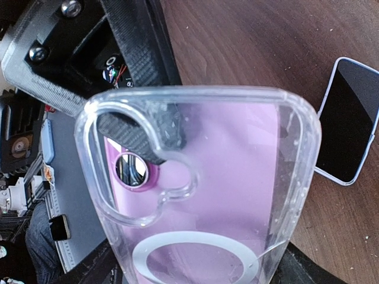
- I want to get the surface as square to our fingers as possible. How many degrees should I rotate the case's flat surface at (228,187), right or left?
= Turn it 8 degrees right
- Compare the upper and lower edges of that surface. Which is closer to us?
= Upper
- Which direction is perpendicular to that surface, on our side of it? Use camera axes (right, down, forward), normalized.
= x=-0.15, y=0.27, z=-0.95
